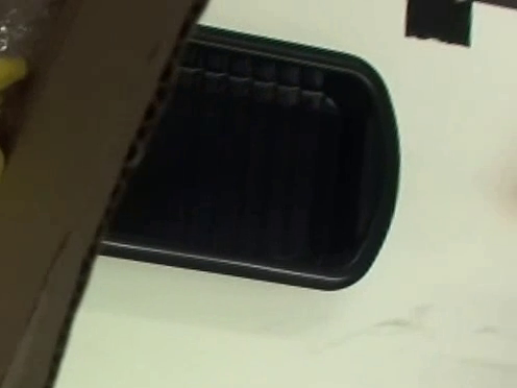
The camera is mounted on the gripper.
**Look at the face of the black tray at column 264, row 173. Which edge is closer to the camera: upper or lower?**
lower

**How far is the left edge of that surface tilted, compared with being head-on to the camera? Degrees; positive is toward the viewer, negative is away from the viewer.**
35

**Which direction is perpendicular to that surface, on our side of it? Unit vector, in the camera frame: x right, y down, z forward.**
x=0.55, y=-0.24, z=-0.80

